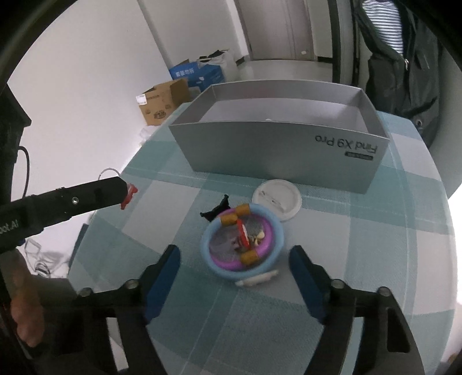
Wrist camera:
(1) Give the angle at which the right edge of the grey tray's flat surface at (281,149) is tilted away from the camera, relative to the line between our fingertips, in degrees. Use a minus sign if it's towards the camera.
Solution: -19
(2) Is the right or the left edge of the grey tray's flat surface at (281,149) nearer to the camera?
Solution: Right.
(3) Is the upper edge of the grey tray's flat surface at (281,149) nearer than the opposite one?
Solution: Yes.
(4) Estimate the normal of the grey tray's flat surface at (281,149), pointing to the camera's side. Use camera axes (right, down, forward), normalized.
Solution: [-0.34, 0.77, -0.53]
